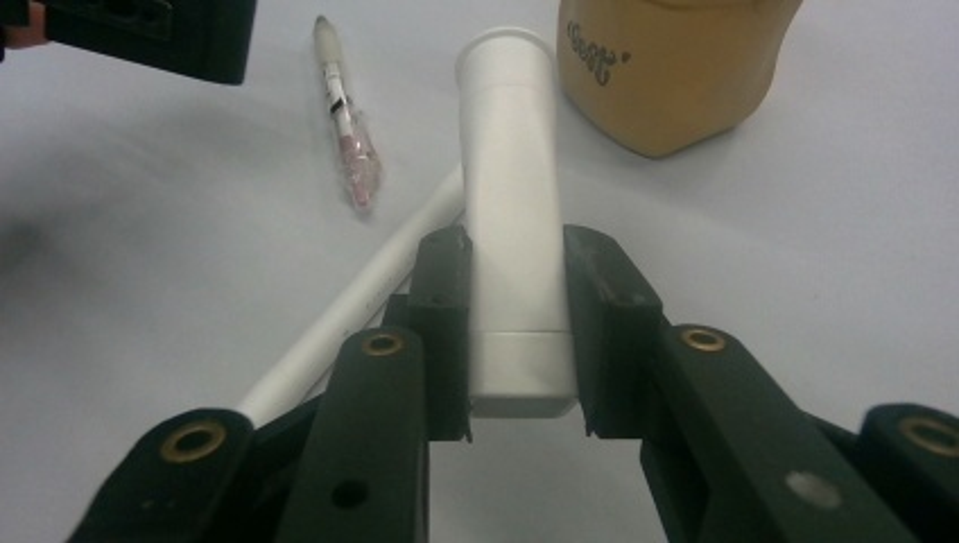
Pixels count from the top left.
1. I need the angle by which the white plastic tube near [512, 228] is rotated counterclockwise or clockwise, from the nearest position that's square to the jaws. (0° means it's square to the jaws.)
1 degree counterclockwise.
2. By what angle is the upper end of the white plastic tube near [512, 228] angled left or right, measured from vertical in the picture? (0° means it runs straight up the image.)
3 degrees left.
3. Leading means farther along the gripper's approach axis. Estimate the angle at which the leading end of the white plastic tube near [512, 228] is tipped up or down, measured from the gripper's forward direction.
48 degrees up.
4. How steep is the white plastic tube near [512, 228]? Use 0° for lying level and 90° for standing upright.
11 degrees.
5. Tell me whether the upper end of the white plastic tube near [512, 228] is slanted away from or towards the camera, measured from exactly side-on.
Away.
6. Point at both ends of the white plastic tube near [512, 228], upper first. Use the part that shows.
[502, 29] and [520, 416]
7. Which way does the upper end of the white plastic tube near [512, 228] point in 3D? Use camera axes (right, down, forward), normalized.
[-0.01, -0.91, 0.41]
